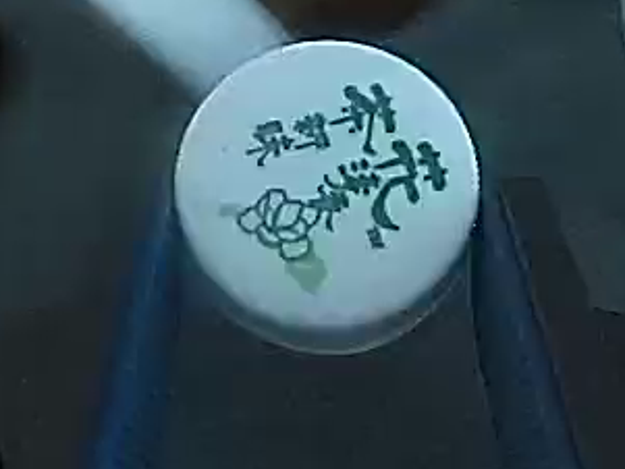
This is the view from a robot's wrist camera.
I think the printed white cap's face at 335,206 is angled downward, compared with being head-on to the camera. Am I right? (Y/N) N
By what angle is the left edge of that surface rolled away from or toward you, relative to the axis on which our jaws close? 5 degrees away from me
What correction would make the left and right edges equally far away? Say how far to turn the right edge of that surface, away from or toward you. turn it 4 degrees away from me
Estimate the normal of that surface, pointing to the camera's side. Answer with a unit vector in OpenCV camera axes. x=-0.07, y=-0.32, z=-0.95
